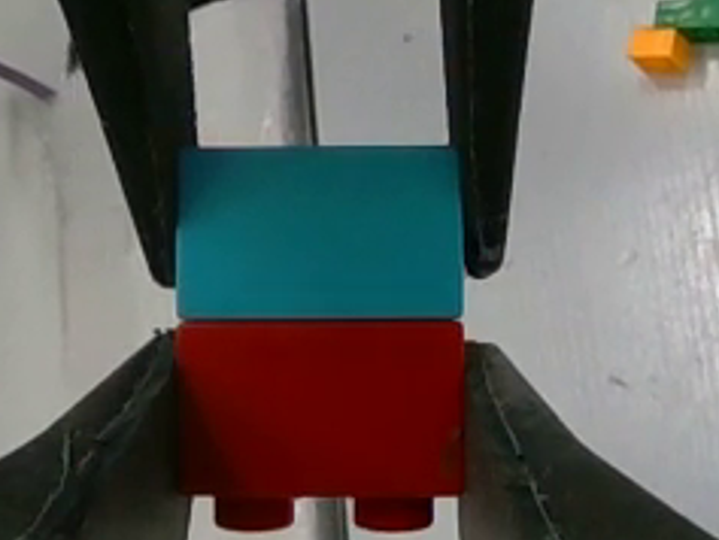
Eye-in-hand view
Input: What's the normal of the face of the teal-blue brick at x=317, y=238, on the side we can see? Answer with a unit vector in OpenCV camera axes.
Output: x=-0.01, y=-0.03, z=-1.00
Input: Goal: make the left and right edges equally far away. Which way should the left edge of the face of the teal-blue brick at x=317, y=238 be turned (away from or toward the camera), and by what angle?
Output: Turn it 3° toward the camera
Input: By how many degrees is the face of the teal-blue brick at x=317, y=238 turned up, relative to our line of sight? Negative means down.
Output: 3
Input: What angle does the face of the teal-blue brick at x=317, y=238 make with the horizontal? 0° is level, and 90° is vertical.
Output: 36°
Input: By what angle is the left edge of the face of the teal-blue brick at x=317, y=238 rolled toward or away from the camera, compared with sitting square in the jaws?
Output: 0°
